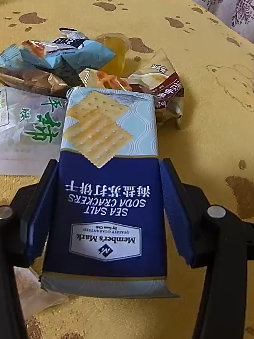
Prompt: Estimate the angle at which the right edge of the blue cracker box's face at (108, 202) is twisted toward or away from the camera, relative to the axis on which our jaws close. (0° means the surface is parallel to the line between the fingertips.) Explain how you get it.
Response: Normal (right, down, forward): (0.11, -0.49, -0.87)
Line between the fingertips: (1.00, -0.01, 0.08)
Result: 2 degrees away

